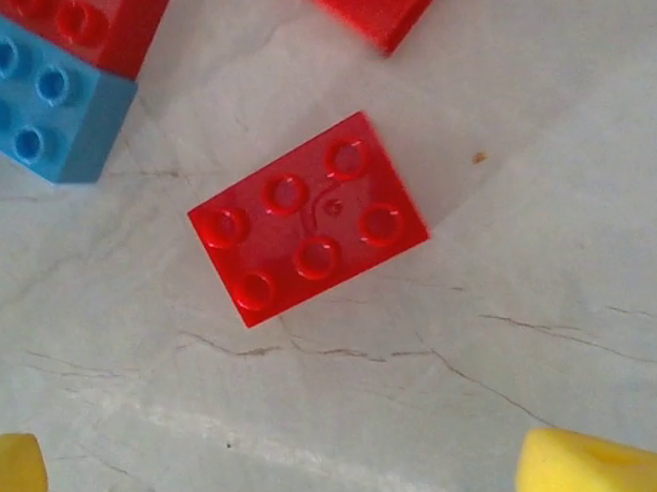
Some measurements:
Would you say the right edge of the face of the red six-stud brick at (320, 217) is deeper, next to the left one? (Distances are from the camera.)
Nope
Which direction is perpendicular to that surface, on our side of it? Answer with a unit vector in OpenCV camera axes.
(-0.16, 0.08, -0.98)
